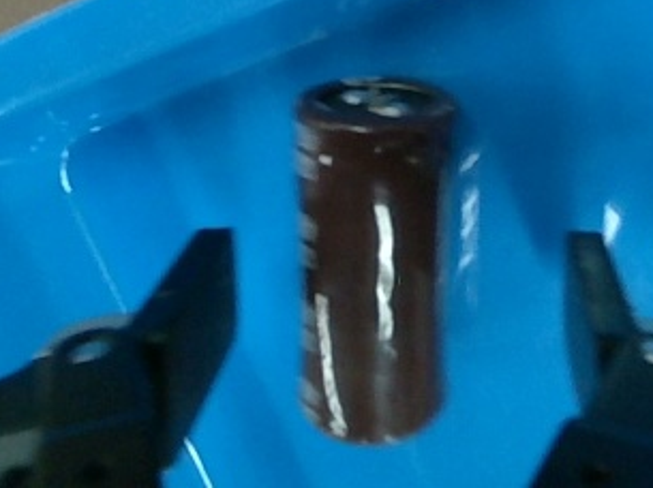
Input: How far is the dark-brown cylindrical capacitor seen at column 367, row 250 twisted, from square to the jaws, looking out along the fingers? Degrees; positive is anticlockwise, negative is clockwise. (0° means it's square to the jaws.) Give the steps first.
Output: Ends: lower column 369, row 442; upper column 366, row 79
Axis, upper to lower (right, down, forward): (0.03, 0.91, 0.42)
Fingers: (0.14, -0.38, 0.91)
Result: -2
